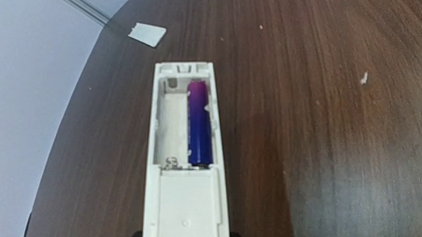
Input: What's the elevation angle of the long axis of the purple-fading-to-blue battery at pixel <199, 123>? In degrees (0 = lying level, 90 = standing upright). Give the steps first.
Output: Ends: lower <200, 165>; upper <198, 81>
Axis, upper to lower (right, down, forward): x=0.05, y=0.82, z=-0.58
Up: x=-0.65, y=-0.43, z=-0.62
Result: 1°
